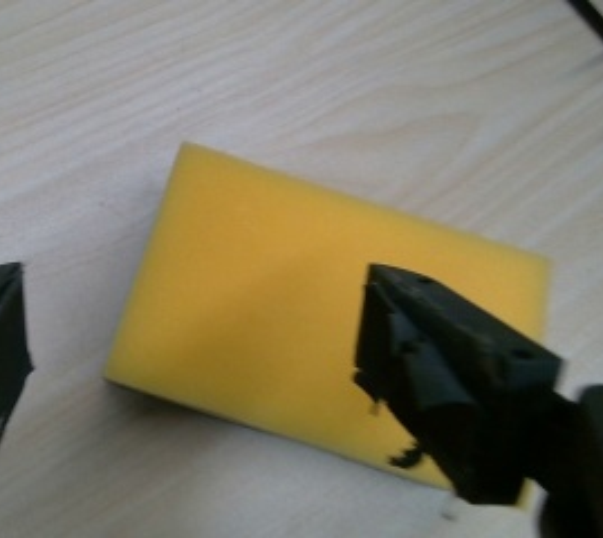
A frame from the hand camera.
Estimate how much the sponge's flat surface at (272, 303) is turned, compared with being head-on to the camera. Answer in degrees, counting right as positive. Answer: 17
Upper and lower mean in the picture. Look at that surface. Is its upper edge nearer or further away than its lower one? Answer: Further away
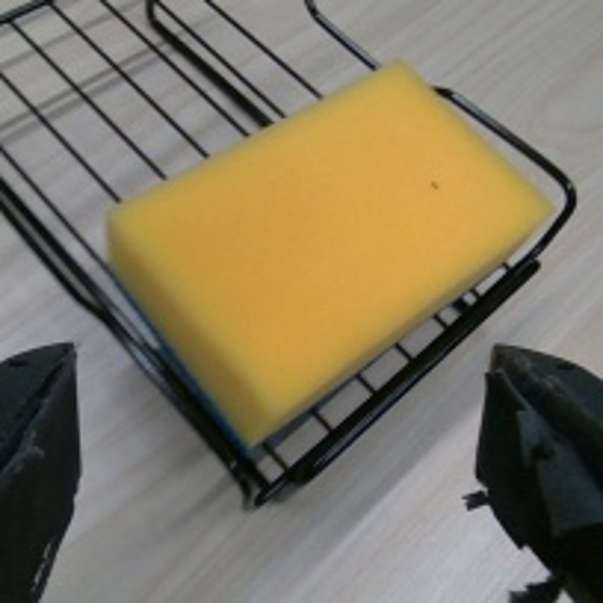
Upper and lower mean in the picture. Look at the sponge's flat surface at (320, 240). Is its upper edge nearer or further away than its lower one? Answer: Further away
